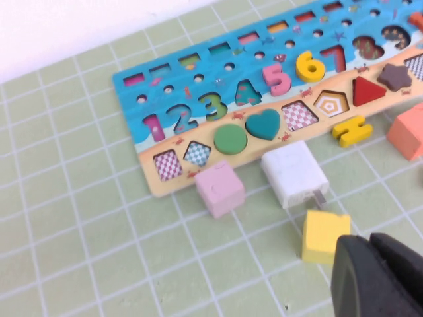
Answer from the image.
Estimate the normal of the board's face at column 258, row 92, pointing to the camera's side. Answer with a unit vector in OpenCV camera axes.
(-0.12, -0.53, -0.84)
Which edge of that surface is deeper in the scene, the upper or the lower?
upper
